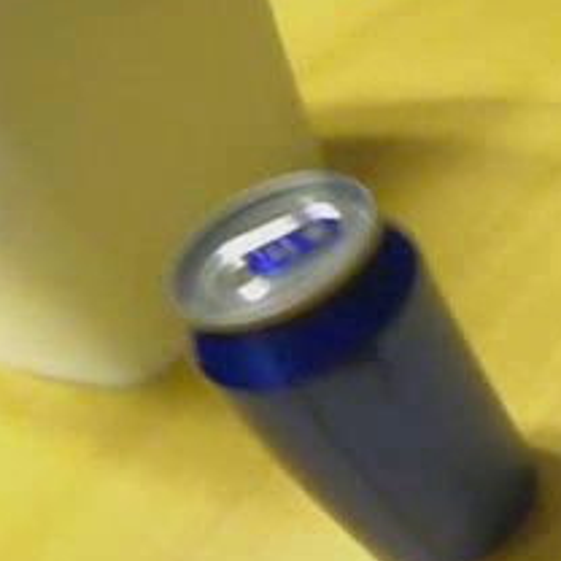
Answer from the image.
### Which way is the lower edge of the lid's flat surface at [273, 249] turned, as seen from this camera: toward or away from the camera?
Toward.

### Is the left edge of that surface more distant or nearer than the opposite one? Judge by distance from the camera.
More distant.

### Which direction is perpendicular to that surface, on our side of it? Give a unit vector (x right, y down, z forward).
x=-0.43, y=-0.67, z=-0.60

